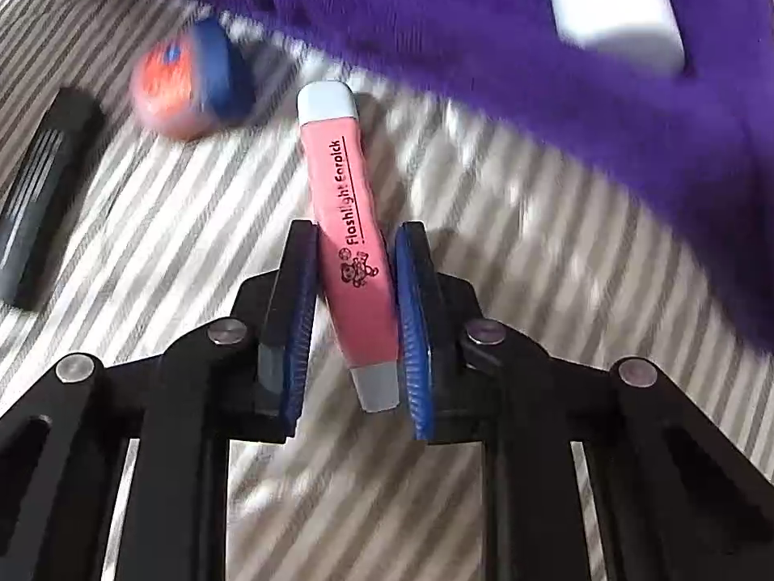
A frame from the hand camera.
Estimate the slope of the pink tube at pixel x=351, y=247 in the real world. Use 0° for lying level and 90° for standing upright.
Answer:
3°
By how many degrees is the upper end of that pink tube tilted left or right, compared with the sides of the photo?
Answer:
left by 11°
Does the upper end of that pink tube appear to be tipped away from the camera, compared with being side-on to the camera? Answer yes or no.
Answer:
yes
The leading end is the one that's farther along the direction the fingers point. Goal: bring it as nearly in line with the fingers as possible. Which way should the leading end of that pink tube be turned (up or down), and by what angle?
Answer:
turn it down by 48°
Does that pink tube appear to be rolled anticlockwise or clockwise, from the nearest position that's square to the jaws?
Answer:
anticlockwise
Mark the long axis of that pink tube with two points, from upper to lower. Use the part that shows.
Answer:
x=320, y=81 and x=384, y=411
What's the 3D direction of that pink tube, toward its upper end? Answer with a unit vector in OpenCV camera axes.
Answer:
[-0.20, -0.97, 0.10]
